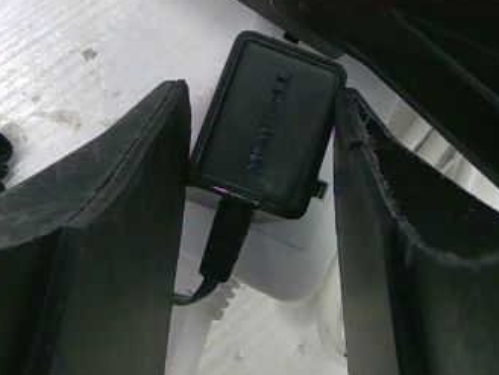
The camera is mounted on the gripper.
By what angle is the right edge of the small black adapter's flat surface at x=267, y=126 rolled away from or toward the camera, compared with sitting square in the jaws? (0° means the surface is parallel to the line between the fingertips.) 11 degrees away
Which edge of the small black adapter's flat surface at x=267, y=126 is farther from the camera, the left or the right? right
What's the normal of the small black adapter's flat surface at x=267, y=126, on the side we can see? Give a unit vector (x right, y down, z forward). [0.14, -0.06, -0.99]
